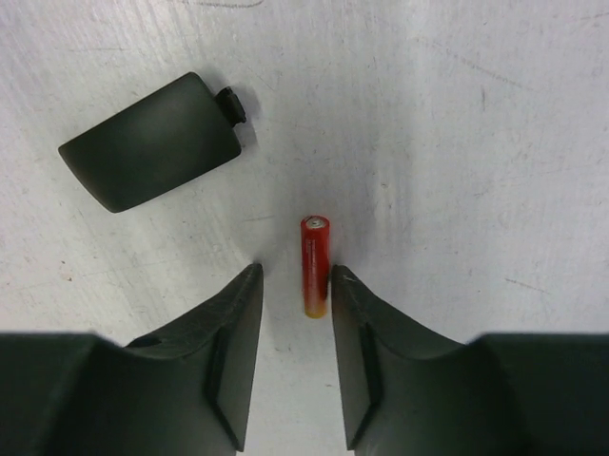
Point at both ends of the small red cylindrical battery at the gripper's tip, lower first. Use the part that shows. (315, 317) and (315, 216)
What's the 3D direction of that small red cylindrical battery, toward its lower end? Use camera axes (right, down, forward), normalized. (0.01, 0.84, 0.54)
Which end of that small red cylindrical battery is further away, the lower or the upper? Lower
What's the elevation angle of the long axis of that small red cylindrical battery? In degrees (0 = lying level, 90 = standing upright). 0°
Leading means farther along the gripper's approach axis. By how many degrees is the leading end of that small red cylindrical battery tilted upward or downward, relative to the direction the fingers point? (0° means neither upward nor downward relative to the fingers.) Up by 73°
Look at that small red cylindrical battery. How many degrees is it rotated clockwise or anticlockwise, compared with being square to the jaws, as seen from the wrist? Anticlockwise by 1°
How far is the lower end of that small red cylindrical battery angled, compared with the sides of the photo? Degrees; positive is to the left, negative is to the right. 0
